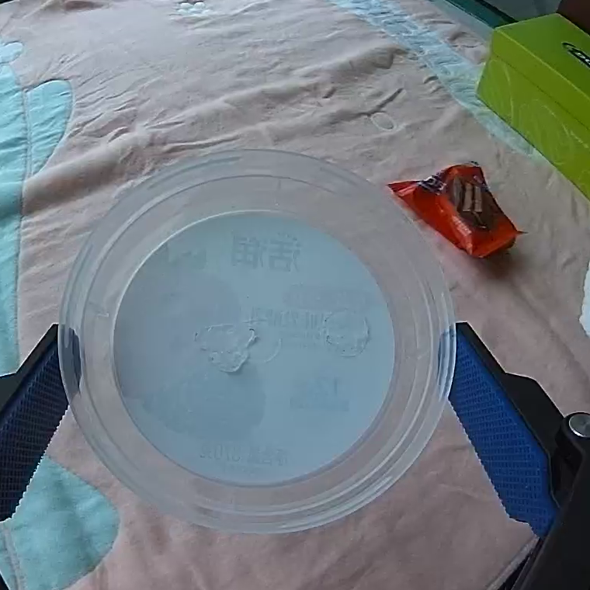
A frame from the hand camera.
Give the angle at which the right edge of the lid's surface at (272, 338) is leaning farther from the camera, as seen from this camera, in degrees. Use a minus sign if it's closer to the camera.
4
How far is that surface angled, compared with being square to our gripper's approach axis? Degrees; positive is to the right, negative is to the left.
1
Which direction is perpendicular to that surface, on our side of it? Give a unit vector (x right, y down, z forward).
x=0.11, y=-0.17, z=-0.98
